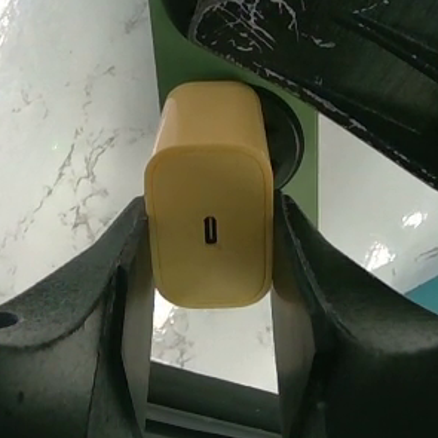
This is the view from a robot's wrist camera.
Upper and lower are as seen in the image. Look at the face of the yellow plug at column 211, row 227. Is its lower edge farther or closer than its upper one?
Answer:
farther
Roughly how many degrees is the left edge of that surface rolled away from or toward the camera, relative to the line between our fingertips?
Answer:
away from the camera by 2°
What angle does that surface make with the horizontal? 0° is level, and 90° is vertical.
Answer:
15°
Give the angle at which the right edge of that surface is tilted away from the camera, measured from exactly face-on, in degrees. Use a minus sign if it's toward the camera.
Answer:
-3
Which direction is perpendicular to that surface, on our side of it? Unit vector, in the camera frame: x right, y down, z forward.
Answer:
x=-0.03, y=0.48, z=-0.88
